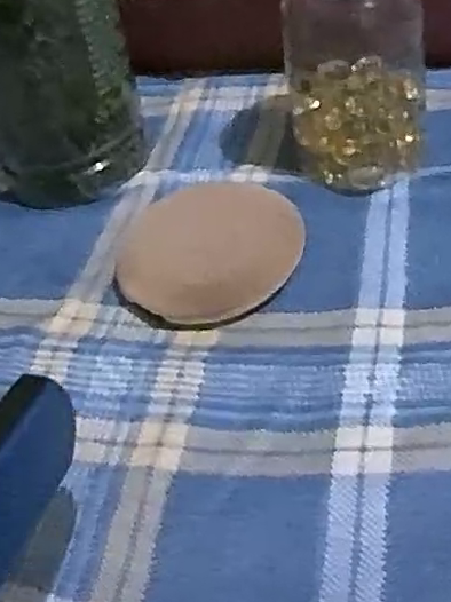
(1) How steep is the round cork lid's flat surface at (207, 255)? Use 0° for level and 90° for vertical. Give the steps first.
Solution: Normal (right, down, forward): x=-0.19, y=-0.64, z=-0.74
Up: x=-0.19, y=-0.69, z=-0.70
Result: 4 degrees
